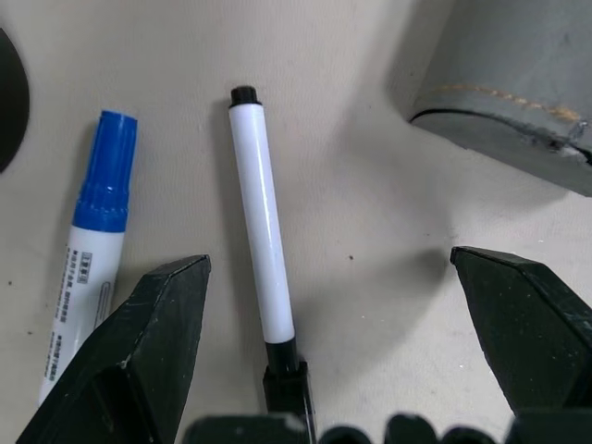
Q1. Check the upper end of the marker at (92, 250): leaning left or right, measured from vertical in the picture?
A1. Right

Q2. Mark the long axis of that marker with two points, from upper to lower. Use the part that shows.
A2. (126, 115) and (54, 403)

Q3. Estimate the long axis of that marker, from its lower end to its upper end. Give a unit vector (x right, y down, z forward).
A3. [0.26, -0.97, -0.02]

